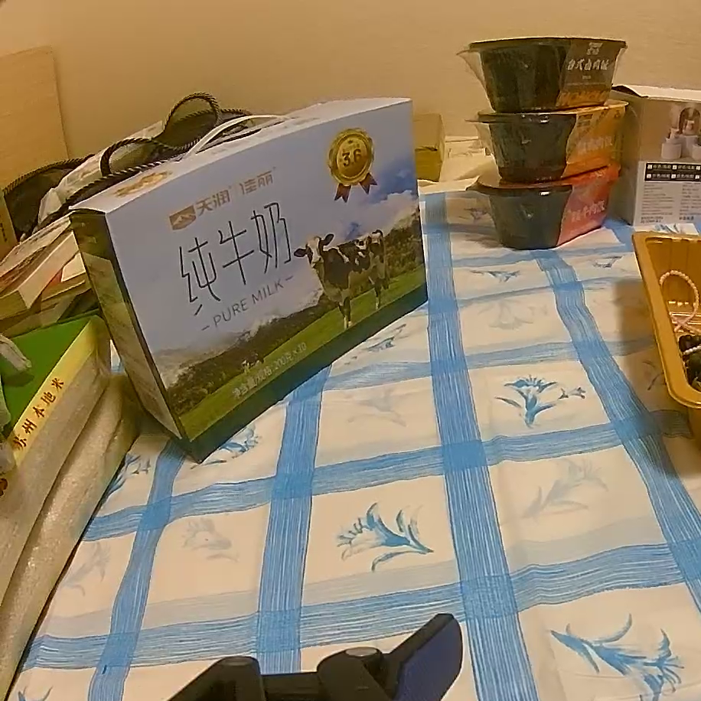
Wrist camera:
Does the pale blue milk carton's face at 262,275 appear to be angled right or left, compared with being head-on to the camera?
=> Right
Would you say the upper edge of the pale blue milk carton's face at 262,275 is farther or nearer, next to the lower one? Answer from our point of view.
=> Nearer
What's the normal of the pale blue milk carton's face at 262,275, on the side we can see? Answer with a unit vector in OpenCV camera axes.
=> [0.64, 0.24, -0.73]
